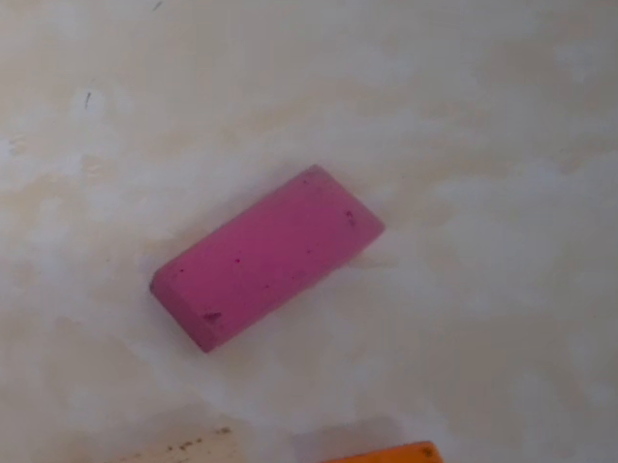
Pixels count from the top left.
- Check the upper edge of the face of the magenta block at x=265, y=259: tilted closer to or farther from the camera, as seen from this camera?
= farther
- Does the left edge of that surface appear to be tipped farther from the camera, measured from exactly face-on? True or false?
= false
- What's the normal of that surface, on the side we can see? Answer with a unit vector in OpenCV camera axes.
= [0.30, -0.44, -0.85]
